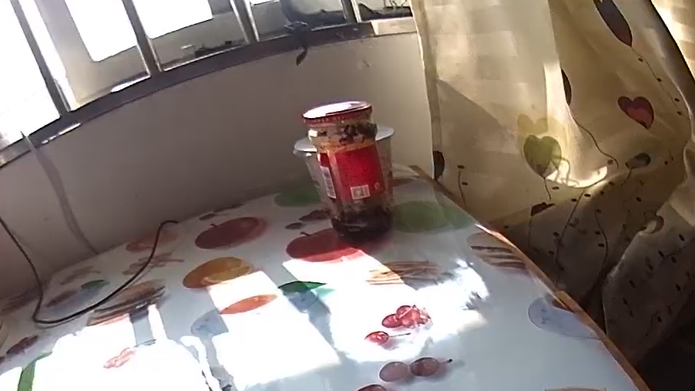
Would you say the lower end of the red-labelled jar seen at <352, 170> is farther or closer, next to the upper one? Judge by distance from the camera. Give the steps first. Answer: Ends: lower <366, 239>; upper <336, 102>
Axis, upper to lower (right, down, forward): (0.18, 0.93, 0.32)
Result: Farther.
